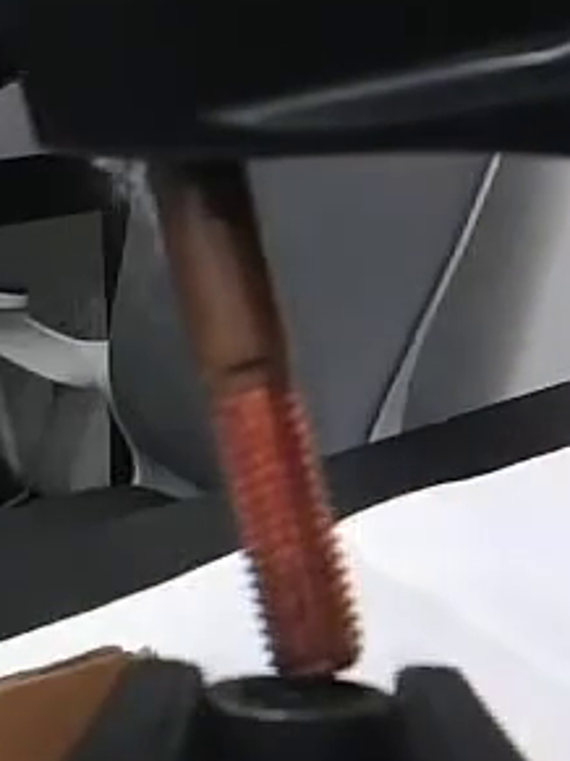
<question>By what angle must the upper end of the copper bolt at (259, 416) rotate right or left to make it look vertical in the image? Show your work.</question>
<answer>Ends: upper (193, 156); lower (324, 676)
Result: turn it right by 14 deg</answer>
